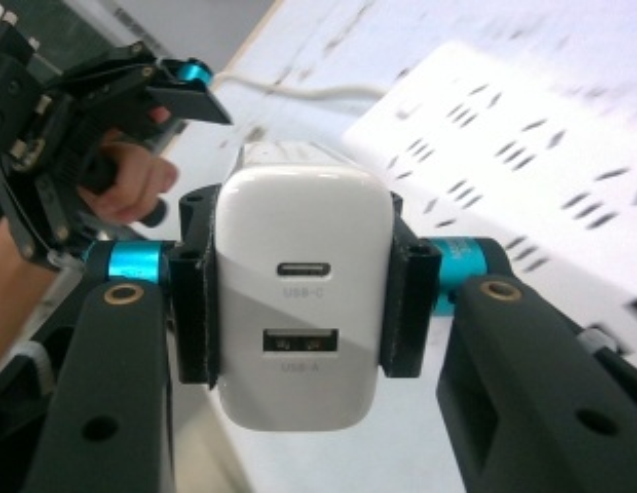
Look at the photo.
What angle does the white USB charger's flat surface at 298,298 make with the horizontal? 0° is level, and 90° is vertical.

65 degrees.

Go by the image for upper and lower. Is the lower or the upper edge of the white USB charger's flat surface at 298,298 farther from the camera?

Lower.

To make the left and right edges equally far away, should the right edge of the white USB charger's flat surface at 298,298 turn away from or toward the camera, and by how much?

Turn it 4 degrees toward the camera.

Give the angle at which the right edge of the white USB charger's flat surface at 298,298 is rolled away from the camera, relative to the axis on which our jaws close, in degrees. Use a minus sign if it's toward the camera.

-2

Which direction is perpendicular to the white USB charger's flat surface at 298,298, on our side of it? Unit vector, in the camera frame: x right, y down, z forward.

x=0.11, y=0.28, z=-0.96

